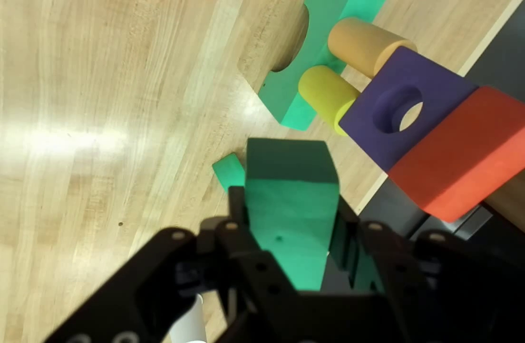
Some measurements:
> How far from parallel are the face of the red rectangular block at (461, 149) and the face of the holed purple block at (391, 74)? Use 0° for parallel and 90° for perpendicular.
6°
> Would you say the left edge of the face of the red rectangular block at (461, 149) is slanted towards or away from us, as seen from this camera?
away
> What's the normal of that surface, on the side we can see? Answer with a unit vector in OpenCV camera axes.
x=-0.70, y=-0.34, z=-0.63
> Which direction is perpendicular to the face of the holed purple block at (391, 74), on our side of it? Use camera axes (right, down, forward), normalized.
x=-0.77, y=-0.29, z=-0.56
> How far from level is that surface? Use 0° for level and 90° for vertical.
89°
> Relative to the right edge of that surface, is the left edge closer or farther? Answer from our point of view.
farther
